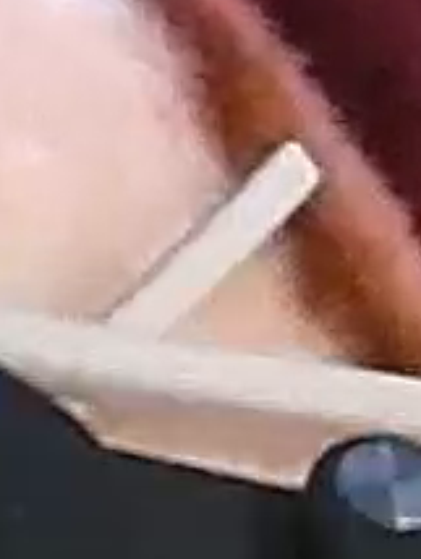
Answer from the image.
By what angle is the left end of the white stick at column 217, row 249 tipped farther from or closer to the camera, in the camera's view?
41° closer to the camera
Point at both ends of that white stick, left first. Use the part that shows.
column 117, row 336 and column 313, row 159
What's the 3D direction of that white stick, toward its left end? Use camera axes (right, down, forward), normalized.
[-0.58, 0.50, -0.64]
